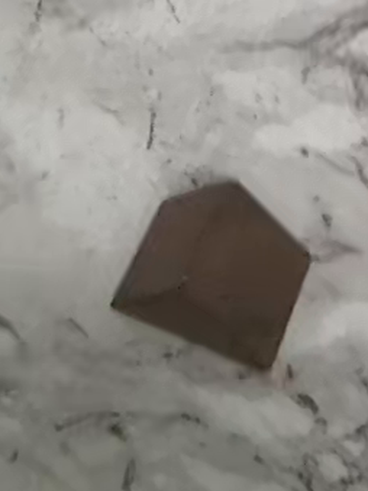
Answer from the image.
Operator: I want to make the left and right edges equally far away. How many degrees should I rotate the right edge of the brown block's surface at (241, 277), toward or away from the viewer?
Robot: Turn it toward the viewer by 40 deg.
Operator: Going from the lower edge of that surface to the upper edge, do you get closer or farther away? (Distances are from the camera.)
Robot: Farther away.
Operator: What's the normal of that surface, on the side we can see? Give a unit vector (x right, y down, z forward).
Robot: x=0.59, y=-0.15, z=-0.79
